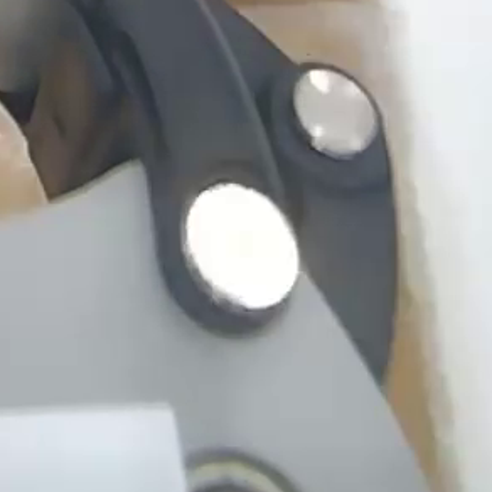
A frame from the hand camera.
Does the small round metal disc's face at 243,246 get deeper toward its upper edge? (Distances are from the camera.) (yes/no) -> Yes
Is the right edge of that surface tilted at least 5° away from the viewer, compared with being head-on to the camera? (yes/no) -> Yes
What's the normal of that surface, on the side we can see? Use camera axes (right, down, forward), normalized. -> [0.25, -0.33, -0.91]
